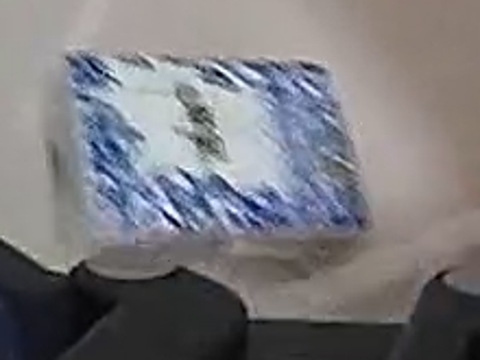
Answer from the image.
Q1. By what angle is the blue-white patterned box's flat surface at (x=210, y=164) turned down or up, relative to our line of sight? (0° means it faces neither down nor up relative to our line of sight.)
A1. Up by 39°

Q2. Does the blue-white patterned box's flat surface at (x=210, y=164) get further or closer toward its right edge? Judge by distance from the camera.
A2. Further

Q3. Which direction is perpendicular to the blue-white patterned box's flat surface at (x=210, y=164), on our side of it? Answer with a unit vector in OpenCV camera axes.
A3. (0.34, -0.59, -0.73)

